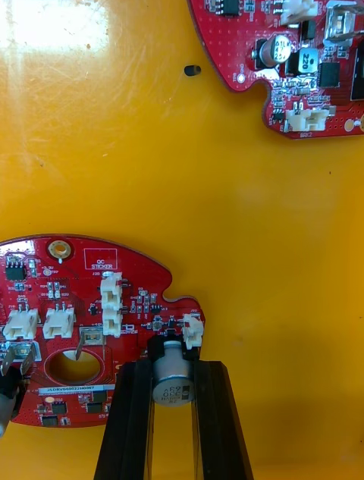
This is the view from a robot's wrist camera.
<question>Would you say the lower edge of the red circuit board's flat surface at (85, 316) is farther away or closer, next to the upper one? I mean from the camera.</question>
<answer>Farther away.</answer>
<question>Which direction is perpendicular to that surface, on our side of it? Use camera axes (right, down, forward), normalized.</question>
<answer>(0.16, 0.34, -0.93)</answer>
